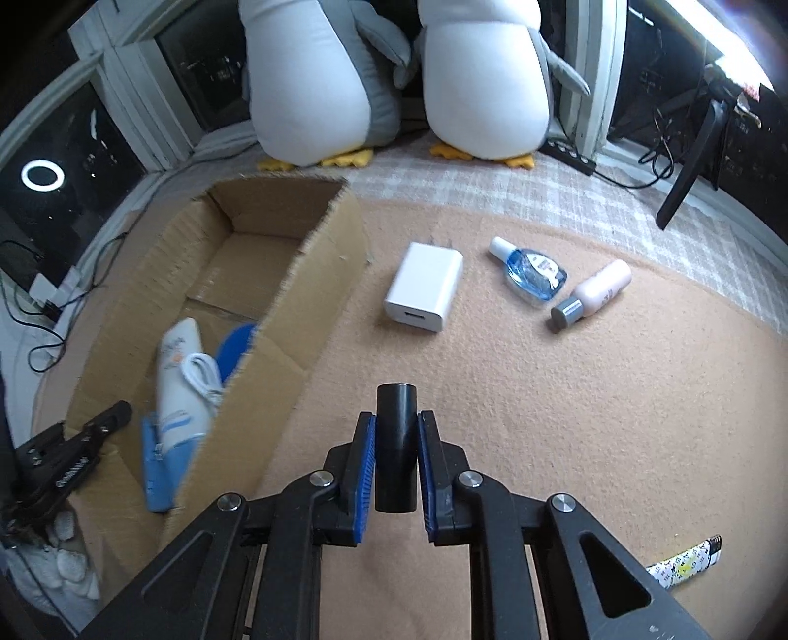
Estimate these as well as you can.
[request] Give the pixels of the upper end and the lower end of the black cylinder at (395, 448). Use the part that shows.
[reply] (398, 383) and (393, 512)
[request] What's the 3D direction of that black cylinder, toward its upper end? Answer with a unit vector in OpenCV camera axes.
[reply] [0.04, -0.94, 0.35]
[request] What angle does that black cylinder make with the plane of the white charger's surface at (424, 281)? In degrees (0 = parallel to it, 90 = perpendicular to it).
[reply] 7 degrees
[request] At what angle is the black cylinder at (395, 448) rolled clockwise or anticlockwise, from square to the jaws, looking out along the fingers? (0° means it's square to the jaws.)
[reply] 2 degrees clockwise
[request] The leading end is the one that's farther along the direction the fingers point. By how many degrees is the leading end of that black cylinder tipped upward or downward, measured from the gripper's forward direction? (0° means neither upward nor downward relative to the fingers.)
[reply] 59 degrees up
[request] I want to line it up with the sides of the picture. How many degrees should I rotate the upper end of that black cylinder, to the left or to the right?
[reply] turn it 2 degrees left
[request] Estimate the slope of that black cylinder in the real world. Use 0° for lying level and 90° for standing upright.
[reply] 9 degrees
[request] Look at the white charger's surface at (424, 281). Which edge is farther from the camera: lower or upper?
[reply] upper
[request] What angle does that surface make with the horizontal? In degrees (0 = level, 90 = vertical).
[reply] 2 degrees
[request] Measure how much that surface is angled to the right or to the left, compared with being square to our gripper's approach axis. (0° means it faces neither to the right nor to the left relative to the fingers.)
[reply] 11 degrees left
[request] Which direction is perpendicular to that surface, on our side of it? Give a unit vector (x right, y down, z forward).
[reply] [-0.15, -0.46, -0.88]
